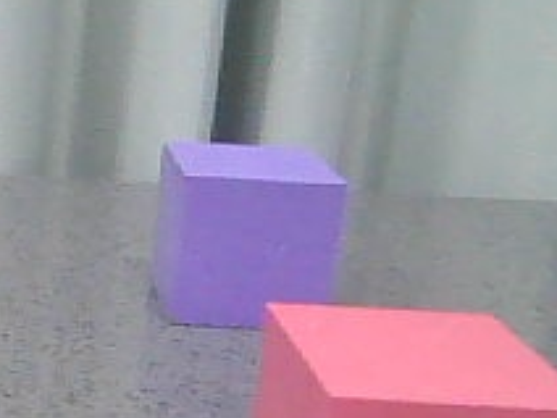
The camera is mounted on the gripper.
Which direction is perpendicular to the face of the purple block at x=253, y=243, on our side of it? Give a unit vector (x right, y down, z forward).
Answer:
[0.22, 0.27, -0.94]
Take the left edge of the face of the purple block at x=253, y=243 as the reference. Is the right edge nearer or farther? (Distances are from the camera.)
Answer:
Farther.
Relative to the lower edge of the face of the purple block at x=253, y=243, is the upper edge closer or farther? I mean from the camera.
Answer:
Closer.
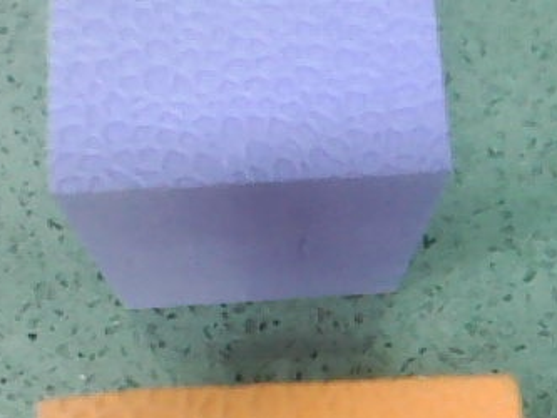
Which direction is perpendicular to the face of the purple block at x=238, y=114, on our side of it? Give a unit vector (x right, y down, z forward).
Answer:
[-0.02, -0.40, -0.92]
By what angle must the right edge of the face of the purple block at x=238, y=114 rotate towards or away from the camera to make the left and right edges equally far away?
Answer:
Turn it 4 degrees away from the camera.
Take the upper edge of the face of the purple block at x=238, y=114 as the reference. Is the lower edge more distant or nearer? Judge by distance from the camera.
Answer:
Nearer.
